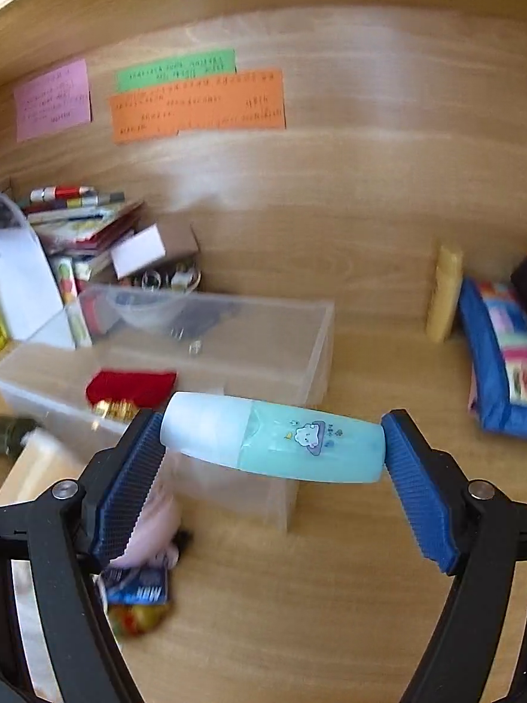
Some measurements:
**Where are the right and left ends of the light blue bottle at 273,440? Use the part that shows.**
384,457 and 163,417

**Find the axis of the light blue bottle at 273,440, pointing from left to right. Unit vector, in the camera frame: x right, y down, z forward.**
[0.98, 0.18, -0.08]

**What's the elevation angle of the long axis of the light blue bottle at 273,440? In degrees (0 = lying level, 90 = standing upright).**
9°

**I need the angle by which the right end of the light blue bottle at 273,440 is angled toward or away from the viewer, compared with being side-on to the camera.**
Toward by 1°

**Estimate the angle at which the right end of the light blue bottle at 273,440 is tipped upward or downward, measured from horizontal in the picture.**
Down by 10°

